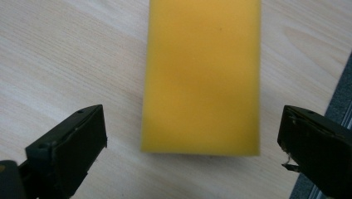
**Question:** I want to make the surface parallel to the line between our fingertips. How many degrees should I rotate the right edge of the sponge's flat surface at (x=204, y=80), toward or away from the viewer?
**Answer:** Turn it toward the viewer by 1 degree.

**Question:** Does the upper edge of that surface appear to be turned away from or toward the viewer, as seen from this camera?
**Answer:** Away.

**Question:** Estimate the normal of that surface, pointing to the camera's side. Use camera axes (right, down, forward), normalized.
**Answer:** [0.03, -0.10, -0.99]

